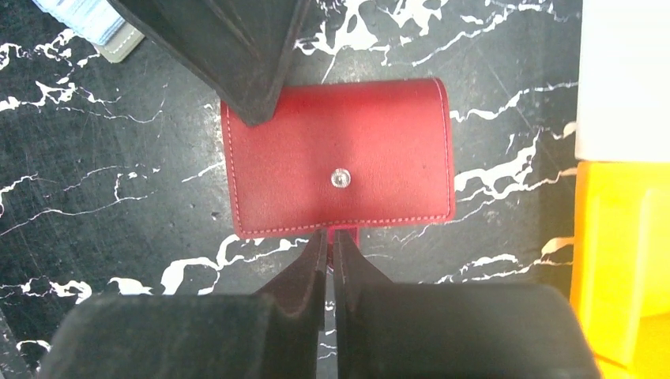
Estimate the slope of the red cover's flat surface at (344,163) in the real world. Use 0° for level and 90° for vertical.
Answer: 7 degrees
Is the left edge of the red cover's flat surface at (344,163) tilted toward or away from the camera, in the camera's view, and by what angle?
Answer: 2 degrees toward
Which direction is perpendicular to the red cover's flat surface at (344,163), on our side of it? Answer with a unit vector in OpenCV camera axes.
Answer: (0.01, 0.07, -1.00)
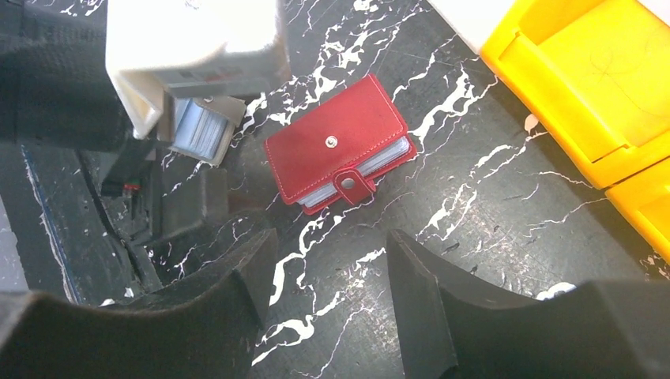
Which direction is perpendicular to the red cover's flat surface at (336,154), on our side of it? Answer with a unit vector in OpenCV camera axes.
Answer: (-0.36, -0.28, -0.89)
